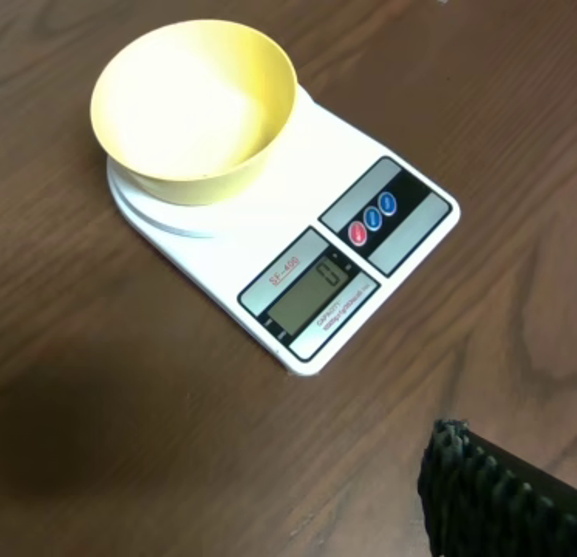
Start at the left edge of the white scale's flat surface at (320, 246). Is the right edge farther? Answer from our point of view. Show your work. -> Normal (right, down, forward): [0.14, -0.36, -0.92]
Result: yes
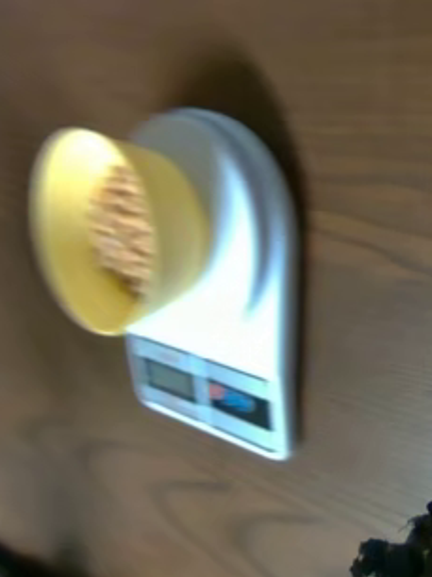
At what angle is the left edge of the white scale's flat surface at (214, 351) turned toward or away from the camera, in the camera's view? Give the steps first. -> Normal (right, down, forward): [-0.75, 0.26, -0.60]
Result: away from the camera by 53 degrees
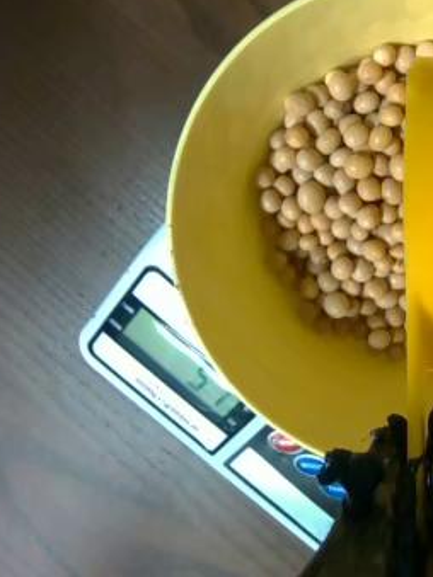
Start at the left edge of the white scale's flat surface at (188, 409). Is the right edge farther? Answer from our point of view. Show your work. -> Normal (right, down, forward): [-0.45, 0.40, -0.80]
Result: no
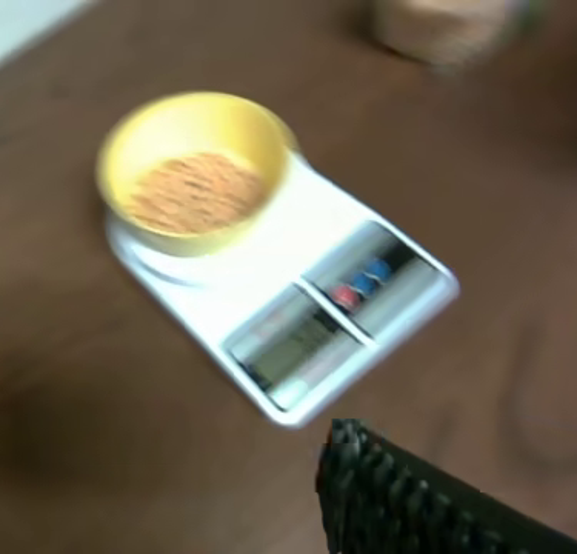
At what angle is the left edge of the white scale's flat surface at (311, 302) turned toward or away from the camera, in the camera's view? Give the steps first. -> Normal (right, down, forward): [0.20, -0.44, -0.88]
Result: toward the camera by 15 degrees
